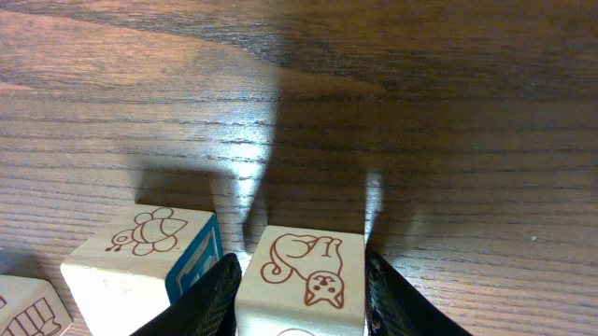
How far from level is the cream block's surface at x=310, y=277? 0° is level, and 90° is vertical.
89 deg.
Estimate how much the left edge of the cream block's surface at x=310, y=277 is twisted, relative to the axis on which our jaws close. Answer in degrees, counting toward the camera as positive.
-1
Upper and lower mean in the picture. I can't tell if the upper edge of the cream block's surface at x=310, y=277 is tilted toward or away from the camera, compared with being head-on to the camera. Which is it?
Away.
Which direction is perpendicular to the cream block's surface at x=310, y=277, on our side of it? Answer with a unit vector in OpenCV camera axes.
(-0.01, -0.89, -0.46)
